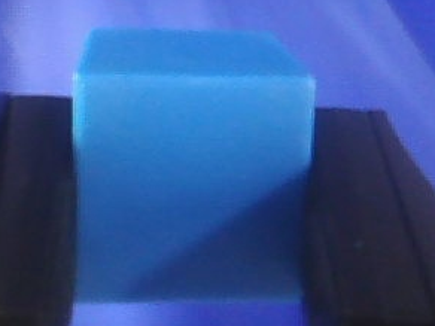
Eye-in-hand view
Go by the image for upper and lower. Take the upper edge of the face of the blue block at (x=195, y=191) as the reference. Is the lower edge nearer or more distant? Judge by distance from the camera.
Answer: More distant
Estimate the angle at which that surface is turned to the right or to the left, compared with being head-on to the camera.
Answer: 3° right
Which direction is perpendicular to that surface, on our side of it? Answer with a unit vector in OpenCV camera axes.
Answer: [0.07, 0.50, -0.86]
